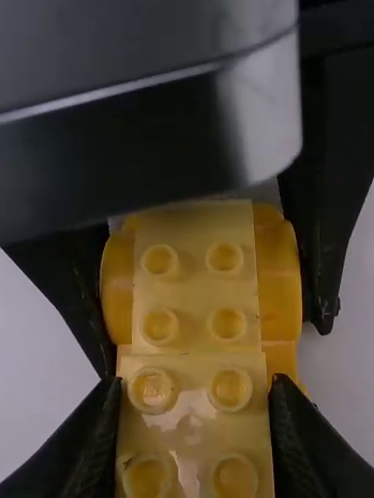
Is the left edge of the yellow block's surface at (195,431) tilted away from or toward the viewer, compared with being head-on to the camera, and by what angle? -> away by 7°
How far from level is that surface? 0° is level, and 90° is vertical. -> 5°
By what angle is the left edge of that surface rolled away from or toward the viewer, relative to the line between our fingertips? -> away by 6°
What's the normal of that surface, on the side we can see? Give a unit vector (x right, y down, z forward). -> [-0.14, -0.37, -0.92]
